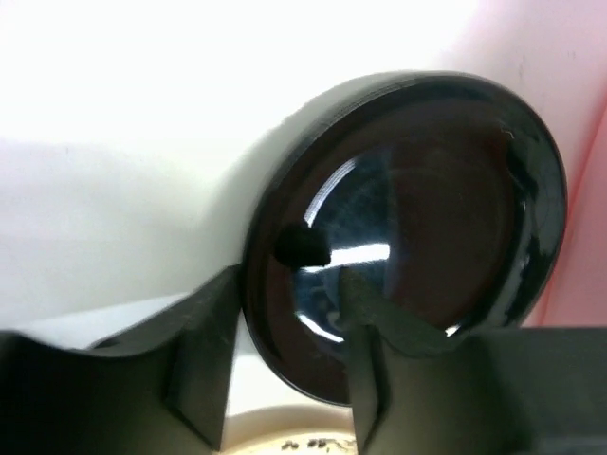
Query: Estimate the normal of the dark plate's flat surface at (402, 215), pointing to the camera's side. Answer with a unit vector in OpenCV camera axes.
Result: x=0.24, y=0.37, z=-0.90
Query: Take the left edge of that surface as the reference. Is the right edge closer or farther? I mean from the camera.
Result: Farther
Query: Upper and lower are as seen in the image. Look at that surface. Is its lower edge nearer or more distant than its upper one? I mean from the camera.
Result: More distant
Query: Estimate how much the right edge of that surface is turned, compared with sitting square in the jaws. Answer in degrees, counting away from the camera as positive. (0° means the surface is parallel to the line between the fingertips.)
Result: 14
